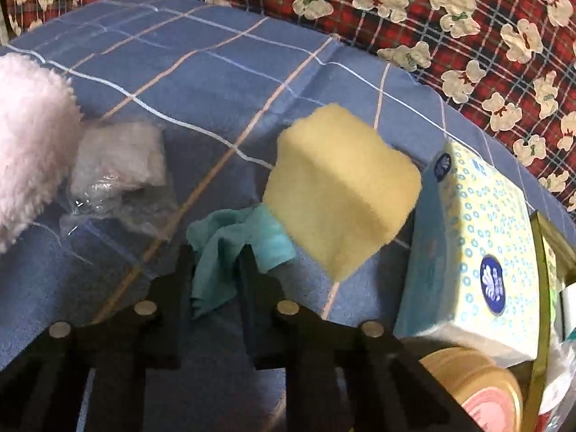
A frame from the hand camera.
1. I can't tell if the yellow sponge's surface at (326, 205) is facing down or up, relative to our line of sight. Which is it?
down
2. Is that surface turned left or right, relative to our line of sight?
left
